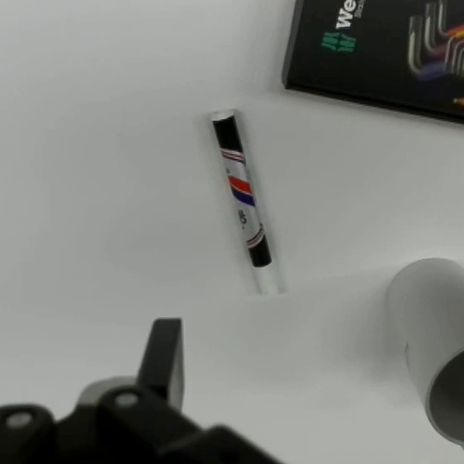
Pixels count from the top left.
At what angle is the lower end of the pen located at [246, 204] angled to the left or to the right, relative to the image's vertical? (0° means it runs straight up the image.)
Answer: To the right by 15°.
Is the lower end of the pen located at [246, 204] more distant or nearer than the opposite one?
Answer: More distant.
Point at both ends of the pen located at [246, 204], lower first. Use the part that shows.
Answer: [270, 295] and [221, 110]
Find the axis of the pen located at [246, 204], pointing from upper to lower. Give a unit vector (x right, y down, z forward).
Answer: (0.26, 0.90, 0.36)
